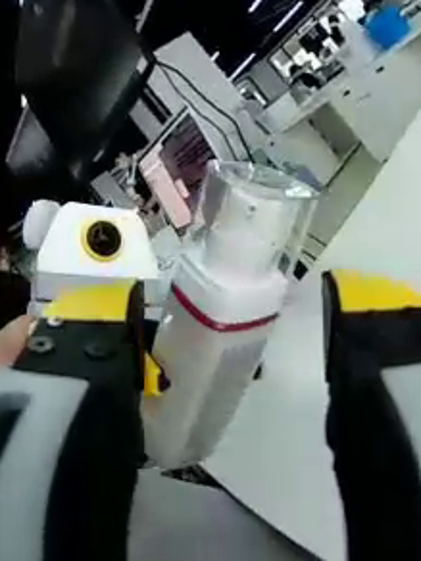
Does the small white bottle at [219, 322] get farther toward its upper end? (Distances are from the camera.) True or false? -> false
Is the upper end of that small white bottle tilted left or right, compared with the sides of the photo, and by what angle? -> right by 16 deg
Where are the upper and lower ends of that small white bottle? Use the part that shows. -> [261, 167] and [173, 470]
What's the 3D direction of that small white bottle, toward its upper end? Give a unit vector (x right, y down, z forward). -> x=0.23, y=-0.89, z=-0.39
